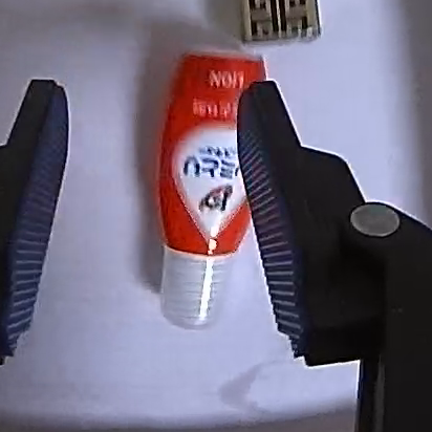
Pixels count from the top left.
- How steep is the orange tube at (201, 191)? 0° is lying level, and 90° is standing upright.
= 4 deg
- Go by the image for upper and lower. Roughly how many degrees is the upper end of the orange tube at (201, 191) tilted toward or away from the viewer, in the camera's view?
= 14 deg toward the viewer
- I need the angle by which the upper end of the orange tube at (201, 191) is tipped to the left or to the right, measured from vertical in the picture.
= 3 deg to the right
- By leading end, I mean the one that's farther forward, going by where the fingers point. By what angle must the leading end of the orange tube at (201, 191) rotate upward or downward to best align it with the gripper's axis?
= turn it 66 deg downward
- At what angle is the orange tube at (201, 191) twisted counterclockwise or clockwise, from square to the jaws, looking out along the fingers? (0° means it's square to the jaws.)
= 2 deg clockwise
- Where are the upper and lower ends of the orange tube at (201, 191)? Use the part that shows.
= (206, 53) and (193, 326)
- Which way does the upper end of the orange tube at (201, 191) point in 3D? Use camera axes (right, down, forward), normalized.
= (0.04, -0.96, -0.27)
